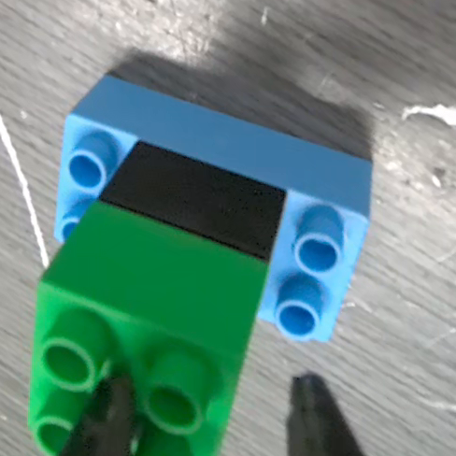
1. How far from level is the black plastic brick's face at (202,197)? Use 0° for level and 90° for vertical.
88°
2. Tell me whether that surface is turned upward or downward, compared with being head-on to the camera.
upward
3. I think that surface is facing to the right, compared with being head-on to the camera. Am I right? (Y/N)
Y
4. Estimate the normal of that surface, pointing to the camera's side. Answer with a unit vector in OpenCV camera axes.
(0.20, -0.72, -0.66)
